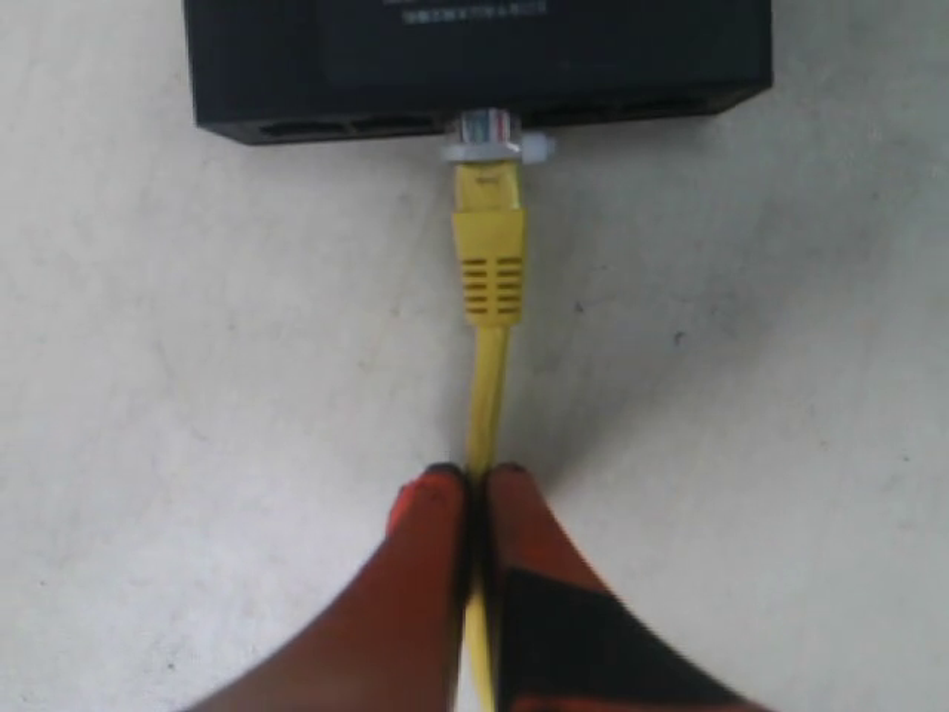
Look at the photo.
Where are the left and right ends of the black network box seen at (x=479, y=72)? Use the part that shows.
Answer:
(x=191, y=83) and (x=773, y=58)
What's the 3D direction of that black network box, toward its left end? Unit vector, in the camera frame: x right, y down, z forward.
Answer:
[-1.00, 0.04, -0.01]
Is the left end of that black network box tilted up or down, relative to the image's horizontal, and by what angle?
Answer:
down by 2 deg
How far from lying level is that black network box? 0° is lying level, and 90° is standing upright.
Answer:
1 deg
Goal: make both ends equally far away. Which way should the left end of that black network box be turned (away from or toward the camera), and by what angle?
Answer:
turn it away from the camera by 2 deg
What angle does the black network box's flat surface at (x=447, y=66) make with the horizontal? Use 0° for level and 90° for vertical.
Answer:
4 deg
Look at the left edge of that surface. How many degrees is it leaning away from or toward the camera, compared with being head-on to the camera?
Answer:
away by 2 deg
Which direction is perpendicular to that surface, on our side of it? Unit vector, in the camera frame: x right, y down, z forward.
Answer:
[0.00, 0.23, -0.97]
